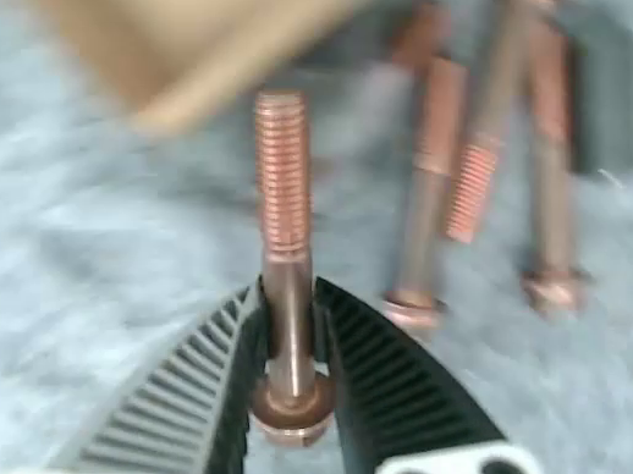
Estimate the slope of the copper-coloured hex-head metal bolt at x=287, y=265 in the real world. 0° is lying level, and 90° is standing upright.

1 degree

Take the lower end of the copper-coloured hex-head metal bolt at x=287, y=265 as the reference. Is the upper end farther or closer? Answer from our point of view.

closer

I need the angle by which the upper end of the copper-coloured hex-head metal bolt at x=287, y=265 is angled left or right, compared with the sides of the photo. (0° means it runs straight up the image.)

3 degrees left

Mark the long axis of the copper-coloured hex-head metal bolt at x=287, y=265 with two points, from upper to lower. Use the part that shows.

x=279, y=91 and x=296, y=446

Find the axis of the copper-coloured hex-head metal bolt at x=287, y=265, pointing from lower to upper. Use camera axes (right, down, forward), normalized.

[-0.04, -0.98, -0.20]

